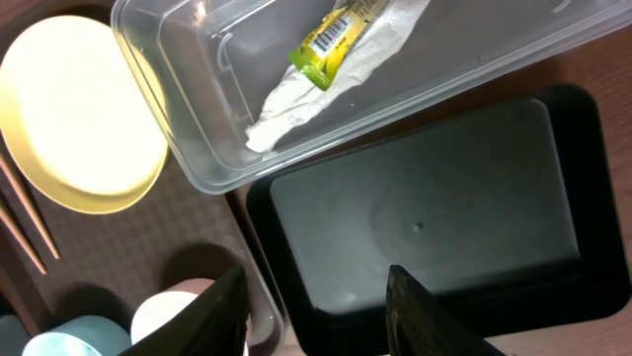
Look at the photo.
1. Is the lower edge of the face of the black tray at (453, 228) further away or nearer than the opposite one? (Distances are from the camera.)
Further away
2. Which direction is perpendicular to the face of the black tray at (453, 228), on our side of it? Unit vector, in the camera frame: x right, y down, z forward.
x=-0.16, y=0.21, z=-0.97
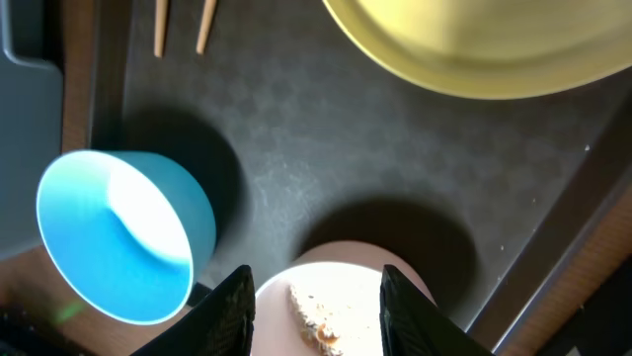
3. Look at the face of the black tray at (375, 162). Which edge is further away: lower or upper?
Lower
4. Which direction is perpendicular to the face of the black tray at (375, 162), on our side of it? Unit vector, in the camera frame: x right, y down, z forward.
x=-0.25, y=0.29, z=-0.92
